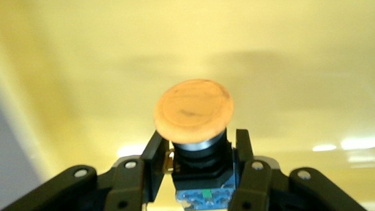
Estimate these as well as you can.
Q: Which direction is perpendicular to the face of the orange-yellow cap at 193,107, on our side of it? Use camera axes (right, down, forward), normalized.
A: x=-0.10, y=-0.67, z=-0.74
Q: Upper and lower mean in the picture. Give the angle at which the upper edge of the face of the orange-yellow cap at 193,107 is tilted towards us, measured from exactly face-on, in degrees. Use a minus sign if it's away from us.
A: -42
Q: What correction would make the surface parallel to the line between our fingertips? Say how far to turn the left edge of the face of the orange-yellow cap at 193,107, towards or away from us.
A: turn it towards us by 1 degree
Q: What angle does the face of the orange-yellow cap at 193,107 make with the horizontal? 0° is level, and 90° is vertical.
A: 80 degrees
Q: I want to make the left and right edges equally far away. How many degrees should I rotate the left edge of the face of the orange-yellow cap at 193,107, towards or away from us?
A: turn it towards us by 7 degrees
